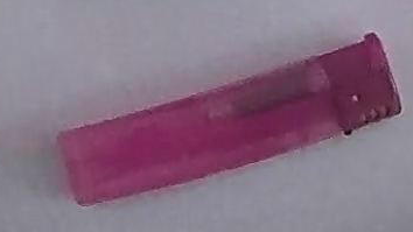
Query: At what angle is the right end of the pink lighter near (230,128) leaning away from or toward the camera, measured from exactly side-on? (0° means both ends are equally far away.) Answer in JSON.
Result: {"direction": "toward", "degrees": 10}
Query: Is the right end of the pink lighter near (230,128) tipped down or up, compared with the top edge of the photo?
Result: up
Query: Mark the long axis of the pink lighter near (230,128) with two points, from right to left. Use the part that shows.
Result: (393,72) and (65,172)
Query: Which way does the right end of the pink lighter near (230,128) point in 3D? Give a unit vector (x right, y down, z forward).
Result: x=0.93, y=-0.30, z=-0.19
